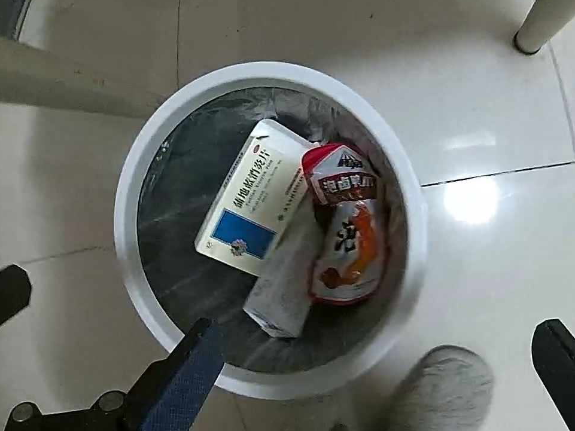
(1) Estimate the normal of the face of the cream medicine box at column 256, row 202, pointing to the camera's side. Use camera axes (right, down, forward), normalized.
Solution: (0.25, 0.27, -0.93)
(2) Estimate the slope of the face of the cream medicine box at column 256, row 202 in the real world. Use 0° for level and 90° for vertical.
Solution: 35°.
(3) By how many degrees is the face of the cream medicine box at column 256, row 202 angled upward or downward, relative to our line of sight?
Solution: 14° downward.
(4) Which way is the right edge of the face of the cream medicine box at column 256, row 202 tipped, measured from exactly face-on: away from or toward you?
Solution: Away from me.
